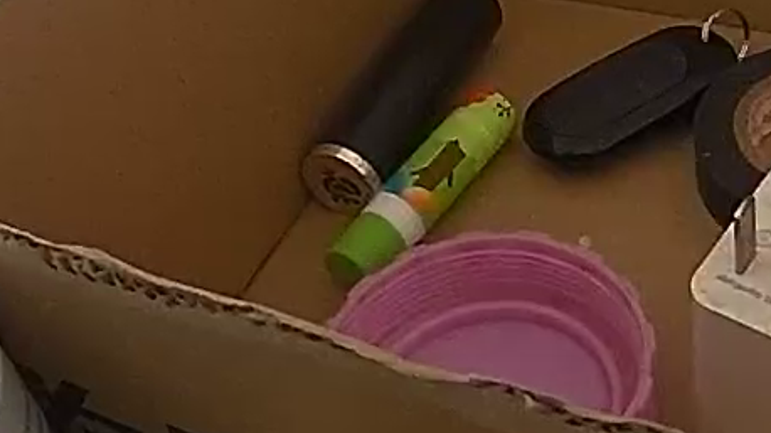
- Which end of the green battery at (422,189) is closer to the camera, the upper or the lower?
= the lower end
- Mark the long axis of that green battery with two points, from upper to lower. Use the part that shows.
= (507,96) and (335,280)
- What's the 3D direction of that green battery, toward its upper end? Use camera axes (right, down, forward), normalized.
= (0.61, -0.64, 0.46)
